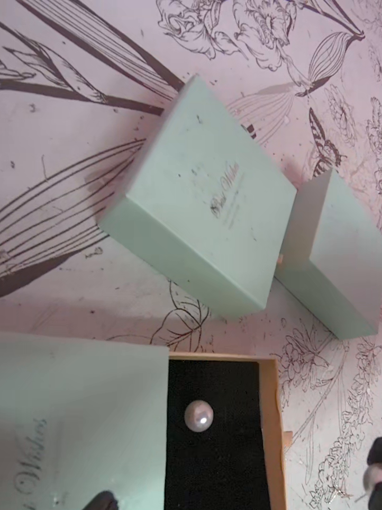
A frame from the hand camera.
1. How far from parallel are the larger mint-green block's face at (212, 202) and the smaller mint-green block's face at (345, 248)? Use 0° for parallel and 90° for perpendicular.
1°
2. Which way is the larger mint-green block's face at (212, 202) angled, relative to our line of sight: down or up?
Up
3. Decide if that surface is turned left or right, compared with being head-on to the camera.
Right
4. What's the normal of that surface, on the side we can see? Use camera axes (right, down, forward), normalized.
x=0.54, y=-0.31, z=-0.78
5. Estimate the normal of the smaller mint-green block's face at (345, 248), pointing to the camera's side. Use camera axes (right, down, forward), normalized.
x=0.54, y=-0.30, z=-0.79
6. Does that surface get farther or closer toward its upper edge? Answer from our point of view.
Farther
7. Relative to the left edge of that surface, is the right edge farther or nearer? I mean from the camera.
Farther
